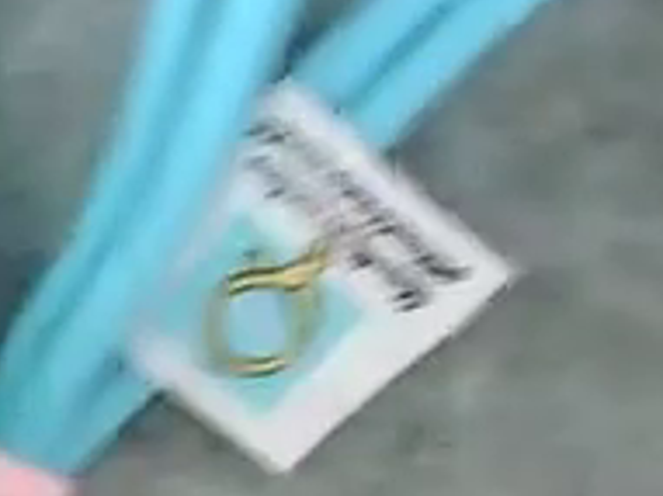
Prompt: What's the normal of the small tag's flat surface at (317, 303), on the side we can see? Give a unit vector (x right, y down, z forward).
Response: x=0.19, y=0.15, z=-0.97

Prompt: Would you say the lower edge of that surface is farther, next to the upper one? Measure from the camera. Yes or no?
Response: yes

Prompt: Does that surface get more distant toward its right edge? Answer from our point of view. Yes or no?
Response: yes

